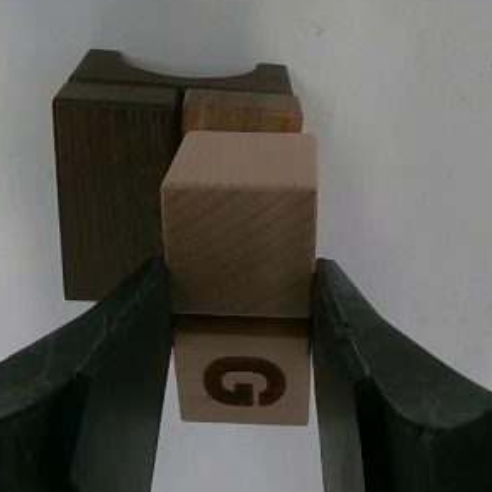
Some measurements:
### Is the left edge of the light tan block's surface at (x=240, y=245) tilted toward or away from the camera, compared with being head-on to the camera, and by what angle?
4 deg away

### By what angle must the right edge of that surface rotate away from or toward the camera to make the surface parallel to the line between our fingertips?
Turn it 1 deg away from the camera

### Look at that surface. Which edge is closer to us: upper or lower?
Upper

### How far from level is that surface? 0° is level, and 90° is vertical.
4 deg

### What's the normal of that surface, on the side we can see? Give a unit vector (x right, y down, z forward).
[-0.06, 0.52, -0.85]

